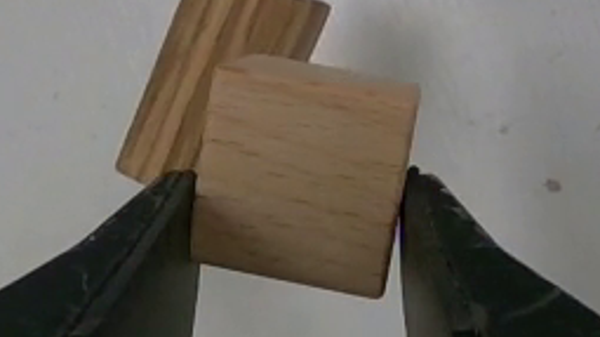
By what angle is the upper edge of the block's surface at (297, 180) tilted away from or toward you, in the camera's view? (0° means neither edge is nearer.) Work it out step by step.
Normal (right, down, forward): x=-0.16, y=0.17, z=-0.97
Result: 11° toward me.
